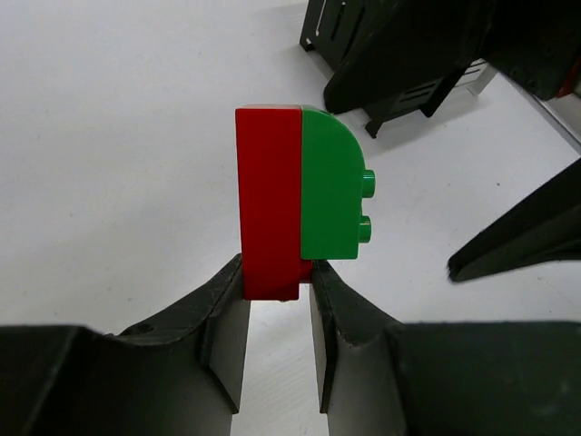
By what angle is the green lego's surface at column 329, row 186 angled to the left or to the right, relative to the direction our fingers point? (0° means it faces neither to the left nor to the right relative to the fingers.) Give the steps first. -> Normal (right, down, forward): (0.05, 0.31, -0.95)
Fingers: (0.00, -0.77, 0.64)
Result: 4° to the right.
